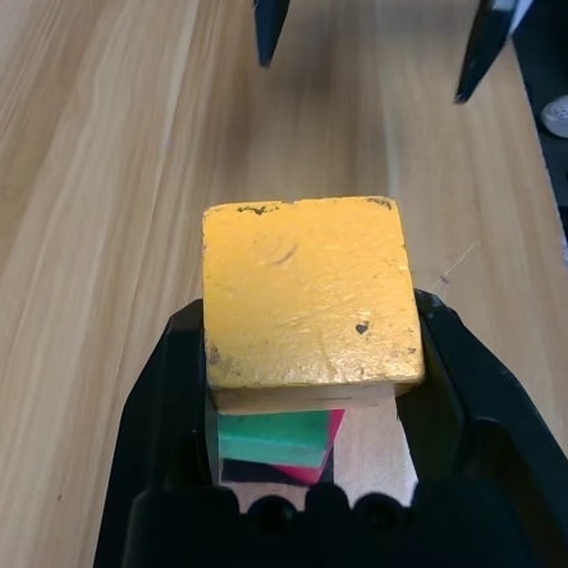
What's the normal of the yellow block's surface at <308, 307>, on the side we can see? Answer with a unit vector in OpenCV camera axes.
x=0.00, y=-0.41, z=-0.91

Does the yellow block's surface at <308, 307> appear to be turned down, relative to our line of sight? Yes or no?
No.

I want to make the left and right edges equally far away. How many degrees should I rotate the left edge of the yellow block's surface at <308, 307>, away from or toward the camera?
Turn it away from the camera by 3 degrees.

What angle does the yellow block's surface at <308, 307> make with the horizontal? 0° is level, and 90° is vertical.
5 degrees.

